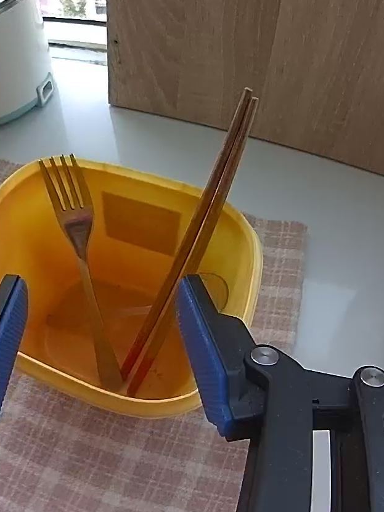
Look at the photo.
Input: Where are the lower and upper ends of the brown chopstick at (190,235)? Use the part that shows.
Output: (121,377) and (248,88)
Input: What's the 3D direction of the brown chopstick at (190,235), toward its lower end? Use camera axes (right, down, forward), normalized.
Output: [-0.35, 0.76, 0.55]
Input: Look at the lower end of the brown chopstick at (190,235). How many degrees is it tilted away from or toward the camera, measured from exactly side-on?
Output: Away by 37 degrees
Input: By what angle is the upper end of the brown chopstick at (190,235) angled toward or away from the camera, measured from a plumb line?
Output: Away by 28 degrees
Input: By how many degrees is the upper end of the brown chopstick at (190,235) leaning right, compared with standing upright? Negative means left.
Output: 12
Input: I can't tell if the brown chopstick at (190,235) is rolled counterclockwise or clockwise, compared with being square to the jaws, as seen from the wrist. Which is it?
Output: Clockwise
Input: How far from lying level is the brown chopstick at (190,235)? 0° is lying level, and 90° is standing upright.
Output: 60 degrees
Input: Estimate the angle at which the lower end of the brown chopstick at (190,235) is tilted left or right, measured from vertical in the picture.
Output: Left by 24 degrees
